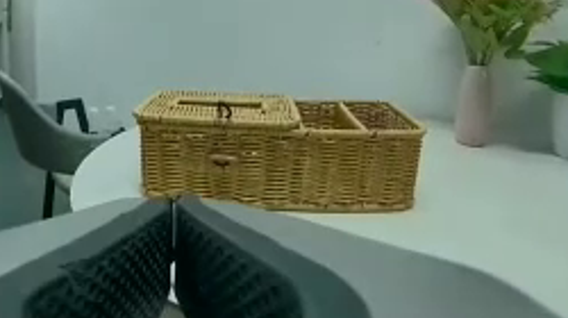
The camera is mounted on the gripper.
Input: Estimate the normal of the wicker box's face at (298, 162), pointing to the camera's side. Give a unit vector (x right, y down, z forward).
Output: x=0.10, y=0.41, z=-0.91
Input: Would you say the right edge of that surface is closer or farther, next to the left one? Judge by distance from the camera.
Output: Farther.
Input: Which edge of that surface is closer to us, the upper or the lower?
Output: Upper.
